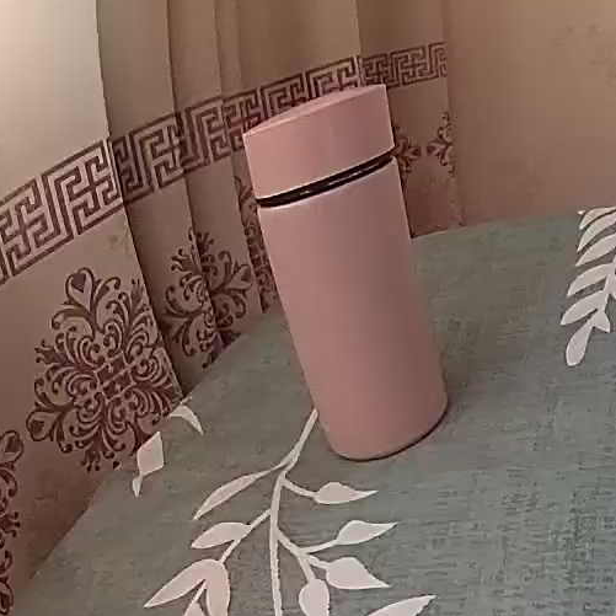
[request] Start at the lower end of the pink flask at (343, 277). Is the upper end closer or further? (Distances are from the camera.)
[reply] Closer
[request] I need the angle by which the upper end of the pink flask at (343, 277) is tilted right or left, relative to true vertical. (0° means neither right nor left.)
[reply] 3 deg right
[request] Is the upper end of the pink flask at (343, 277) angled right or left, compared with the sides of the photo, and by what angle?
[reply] 11 deg left
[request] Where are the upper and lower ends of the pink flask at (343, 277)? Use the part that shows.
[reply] (317, 97) and (388, 454)
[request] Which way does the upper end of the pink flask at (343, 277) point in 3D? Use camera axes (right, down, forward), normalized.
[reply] x=-0.28, y=-0.91, z=-0.31
